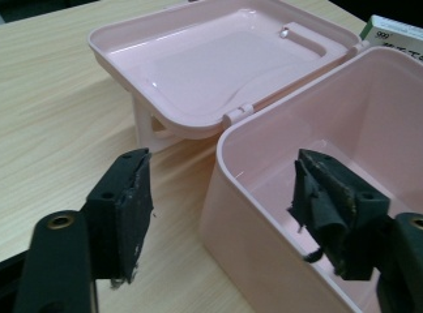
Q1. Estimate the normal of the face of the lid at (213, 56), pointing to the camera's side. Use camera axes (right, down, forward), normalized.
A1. x=0.10, y=-0.63, z=-0.77

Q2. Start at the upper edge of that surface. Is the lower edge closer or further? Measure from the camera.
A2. closer

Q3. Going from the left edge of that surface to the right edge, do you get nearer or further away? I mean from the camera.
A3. further away

